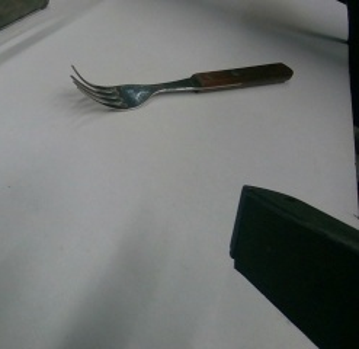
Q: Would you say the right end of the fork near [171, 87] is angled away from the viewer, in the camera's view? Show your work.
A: Ends: right [292, 69]; left [74, 102]
Axis, left to right (right, down, forward): (0.74, -0.21, 0.64)
Result: Yes.
